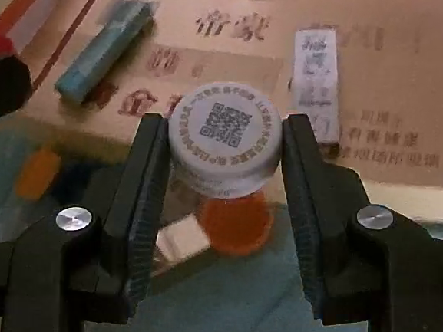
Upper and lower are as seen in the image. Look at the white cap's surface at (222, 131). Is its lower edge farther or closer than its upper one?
Closer

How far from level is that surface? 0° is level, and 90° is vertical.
11 degrees

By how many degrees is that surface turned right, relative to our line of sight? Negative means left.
-3

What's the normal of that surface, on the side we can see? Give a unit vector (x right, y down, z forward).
(-0.05, -0.38, -0.92)

